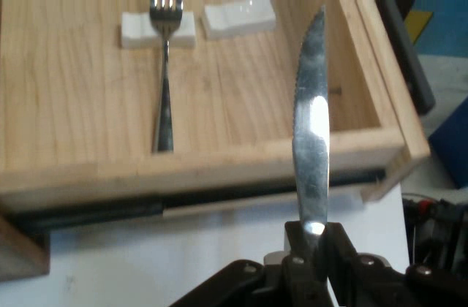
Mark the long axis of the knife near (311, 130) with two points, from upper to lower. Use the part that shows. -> (311, 6) and (312, 248)
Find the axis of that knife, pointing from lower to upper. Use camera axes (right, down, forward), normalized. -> x=0.00, y=-1.00, z=0.07
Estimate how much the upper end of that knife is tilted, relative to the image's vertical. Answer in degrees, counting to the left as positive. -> 0
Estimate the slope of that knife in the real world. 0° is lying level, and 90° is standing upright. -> 22°
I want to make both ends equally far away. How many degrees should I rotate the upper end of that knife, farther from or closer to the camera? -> turn it 7° closer to the camera
